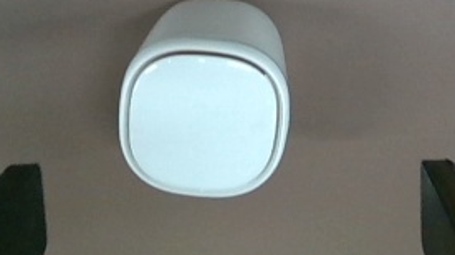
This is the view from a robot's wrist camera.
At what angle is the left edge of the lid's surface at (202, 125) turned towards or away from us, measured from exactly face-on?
6 degrees away
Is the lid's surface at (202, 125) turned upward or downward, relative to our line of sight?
down
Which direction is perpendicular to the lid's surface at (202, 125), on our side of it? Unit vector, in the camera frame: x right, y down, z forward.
[-0.05, 0.50, -0.87]
